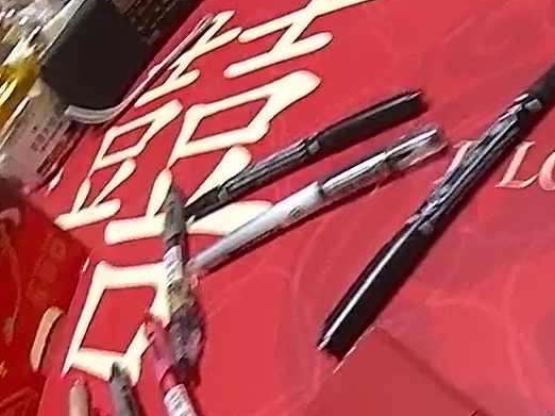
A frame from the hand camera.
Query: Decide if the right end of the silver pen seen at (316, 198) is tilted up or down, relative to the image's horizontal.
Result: up
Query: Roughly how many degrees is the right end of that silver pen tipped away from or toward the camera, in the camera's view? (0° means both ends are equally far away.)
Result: 31° toward
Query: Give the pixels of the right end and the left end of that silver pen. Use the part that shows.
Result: (444, 135) and (192, 269)
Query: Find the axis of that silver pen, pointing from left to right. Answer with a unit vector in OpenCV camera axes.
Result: (0.74, -0.39, -0.54)
